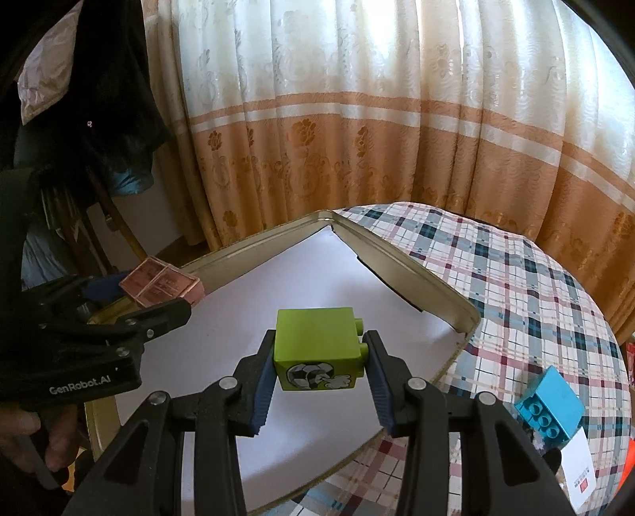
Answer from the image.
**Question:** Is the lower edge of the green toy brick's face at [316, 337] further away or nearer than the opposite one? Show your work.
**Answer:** Normal (right, down, forward): (-0.03, -0.79, -0.61)
Result: Nearer

